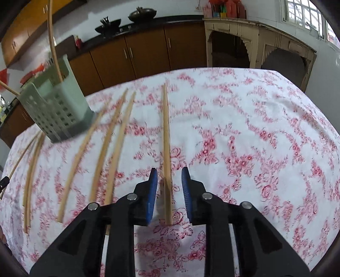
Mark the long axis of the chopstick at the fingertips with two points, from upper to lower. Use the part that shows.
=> <164, 83> and <169, 225>
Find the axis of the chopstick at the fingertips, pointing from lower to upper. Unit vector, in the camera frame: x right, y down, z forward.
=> x=-0.04, y=-0.75, z=0.65
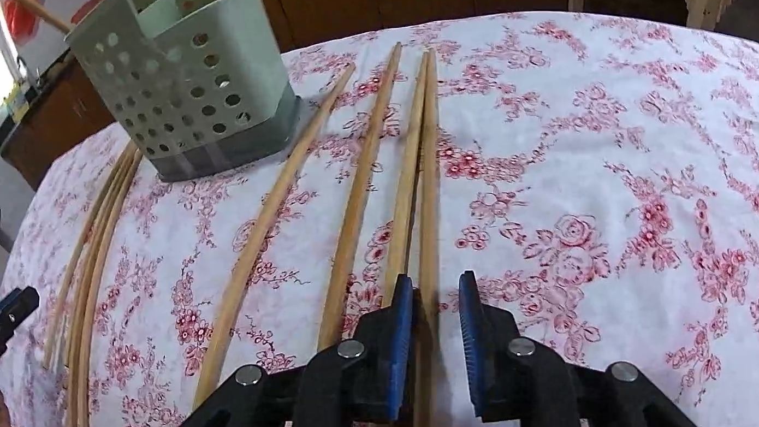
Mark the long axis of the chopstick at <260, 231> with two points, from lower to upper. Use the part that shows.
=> <199, 410> and <353, 63>
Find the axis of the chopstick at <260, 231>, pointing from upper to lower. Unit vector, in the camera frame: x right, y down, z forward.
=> x=-0.25, y=0.82, z=-0.51
